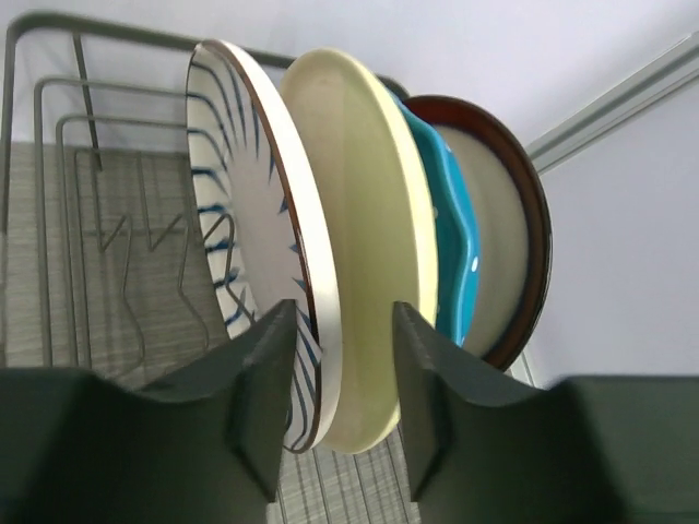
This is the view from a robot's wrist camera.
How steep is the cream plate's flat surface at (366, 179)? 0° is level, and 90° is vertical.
88 degrees
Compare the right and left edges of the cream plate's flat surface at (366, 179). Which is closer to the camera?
the right edge
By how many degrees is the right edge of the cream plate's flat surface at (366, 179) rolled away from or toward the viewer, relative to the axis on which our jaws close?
toward the viewer by 56 degrees
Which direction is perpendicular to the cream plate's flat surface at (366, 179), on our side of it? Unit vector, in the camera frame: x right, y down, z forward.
(-0.83, 0.06, -0.55)
